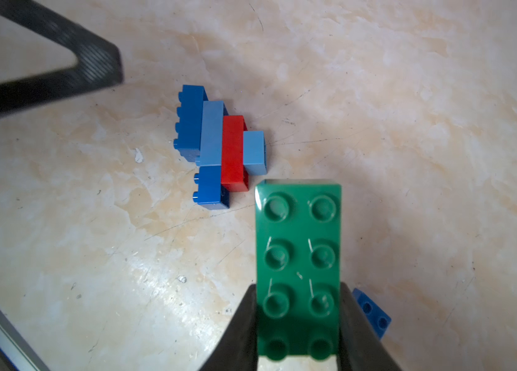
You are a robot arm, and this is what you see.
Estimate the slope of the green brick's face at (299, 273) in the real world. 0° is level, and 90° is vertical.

16°

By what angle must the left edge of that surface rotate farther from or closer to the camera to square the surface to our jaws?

Turn it farther from the camera by 2°

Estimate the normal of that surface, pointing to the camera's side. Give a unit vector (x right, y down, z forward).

(-0.15, 0.01, -0.99)

